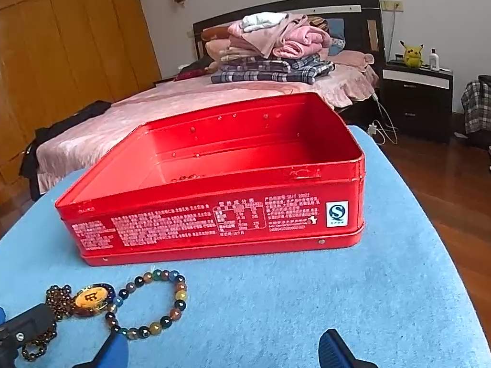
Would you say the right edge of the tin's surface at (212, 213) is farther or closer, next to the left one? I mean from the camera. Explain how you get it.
Normal (right, down, forward): x=-0.07, y=0.46, z=-0.88
Result: Closer
